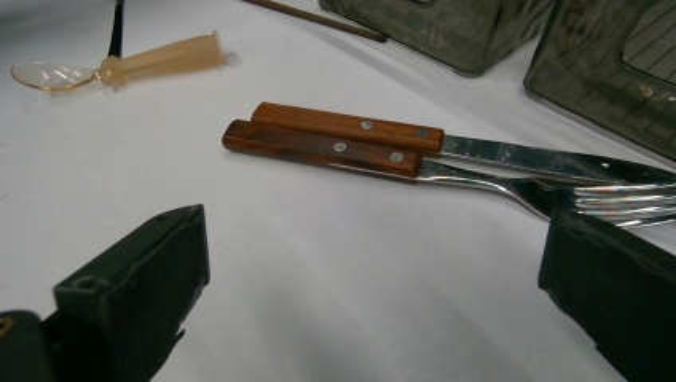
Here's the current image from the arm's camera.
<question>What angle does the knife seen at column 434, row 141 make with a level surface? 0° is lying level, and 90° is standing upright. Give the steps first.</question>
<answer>Ends: right column 673, row 183; left column 253, row 110
Axis, left to right (right, down, forward): [0.96, 0.20, -0.19]
Up: [-0.09, -0.61, -0.79]
Result: 3 deg.</answer>
